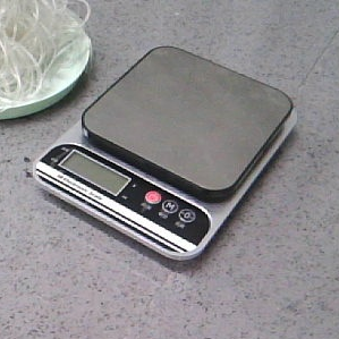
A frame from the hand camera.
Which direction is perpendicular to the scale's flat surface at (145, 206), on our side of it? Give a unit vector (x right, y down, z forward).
x=0.10, y=-0.64, z=-0.76
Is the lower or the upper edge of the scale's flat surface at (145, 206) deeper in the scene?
upper
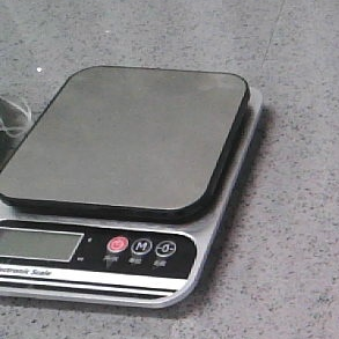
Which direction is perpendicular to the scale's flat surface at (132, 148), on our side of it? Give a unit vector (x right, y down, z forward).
x=-0.24, y=-0.72, z=-0.65
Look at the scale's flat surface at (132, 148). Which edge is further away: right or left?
left
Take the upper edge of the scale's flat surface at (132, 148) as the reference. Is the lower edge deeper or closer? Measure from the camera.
closer
